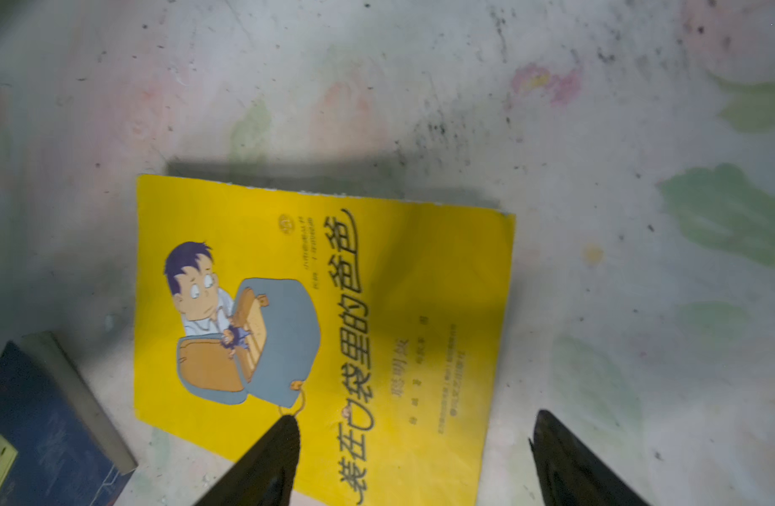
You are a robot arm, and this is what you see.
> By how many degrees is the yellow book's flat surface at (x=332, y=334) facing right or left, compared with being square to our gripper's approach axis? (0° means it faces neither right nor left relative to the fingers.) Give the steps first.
Normal (right, down, forward): (-0.37, 0.07, -0.93)
Fingers: (0.06, -0.42, 0.90)
Result: Left by 19°.
